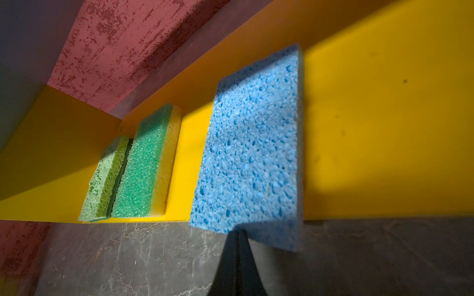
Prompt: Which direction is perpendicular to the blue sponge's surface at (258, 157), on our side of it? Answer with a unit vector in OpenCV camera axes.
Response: x=-0.56, y=-0.33, z=-0.76

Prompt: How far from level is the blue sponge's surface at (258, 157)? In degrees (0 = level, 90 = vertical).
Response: 2 degrees

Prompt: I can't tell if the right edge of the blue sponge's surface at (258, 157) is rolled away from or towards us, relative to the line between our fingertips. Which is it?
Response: towards us

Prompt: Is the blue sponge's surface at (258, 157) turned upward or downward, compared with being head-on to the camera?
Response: upward

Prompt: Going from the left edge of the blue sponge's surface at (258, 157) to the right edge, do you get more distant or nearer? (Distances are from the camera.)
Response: nearer

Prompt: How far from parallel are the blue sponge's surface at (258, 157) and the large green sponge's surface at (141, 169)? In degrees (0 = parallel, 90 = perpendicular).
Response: 1 degree

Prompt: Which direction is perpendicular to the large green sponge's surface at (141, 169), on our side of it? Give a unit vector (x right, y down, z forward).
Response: x=-0.57, y=-0.35, z=-0.75

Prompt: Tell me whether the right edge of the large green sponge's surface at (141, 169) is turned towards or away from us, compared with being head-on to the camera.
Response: towards us

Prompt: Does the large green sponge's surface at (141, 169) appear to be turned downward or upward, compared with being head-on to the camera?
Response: upward

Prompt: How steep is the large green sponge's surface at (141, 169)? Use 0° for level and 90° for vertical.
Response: 1 degree

